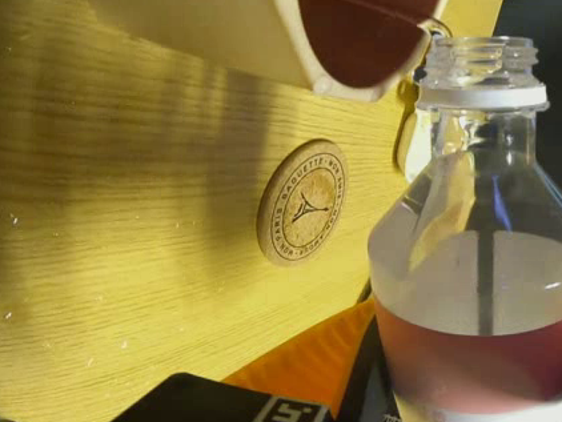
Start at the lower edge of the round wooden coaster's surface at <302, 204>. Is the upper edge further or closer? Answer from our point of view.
Closer
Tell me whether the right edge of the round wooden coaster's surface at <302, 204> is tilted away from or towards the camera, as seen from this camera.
Away from the camera
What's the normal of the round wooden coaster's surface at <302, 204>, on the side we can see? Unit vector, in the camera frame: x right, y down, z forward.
x=0.73, y=0.27, z=-0.63
